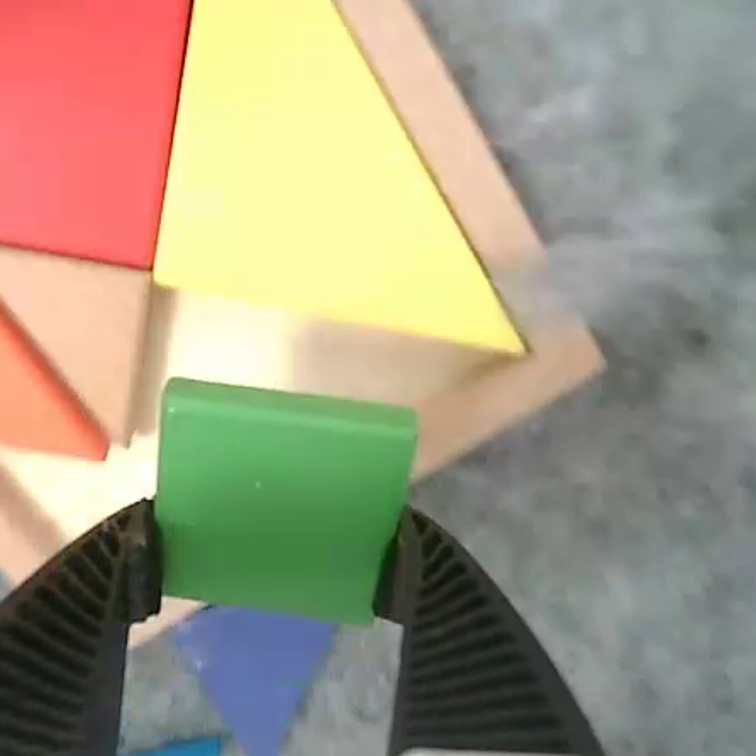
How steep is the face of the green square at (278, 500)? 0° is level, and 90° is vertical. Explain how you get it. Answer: Normal (right, down, forward): [0.10, 0.36, -0.93]
Up: [0.18, 0.34, -0.92]
Result: 4 degrees
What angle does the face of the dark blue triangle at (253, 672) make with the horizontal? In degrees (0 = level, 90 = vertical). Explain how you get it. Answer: Normal (right, down, forward): [0.16, 0.33, -0.93]
Up: [0.18, 0.34, -0.92]
Result: 1 degree
